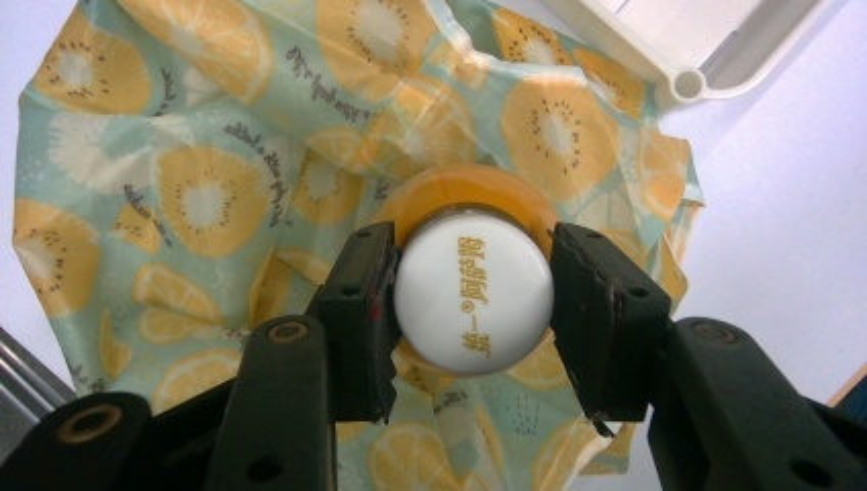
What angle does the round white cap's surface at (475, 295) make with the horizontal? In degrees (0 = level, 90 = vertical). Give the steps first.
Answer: Normal (right, down, forward): [-0.04, 0.08, -1.00]
Up: [-0.03, 0.06, -1.00]
Result: 1°
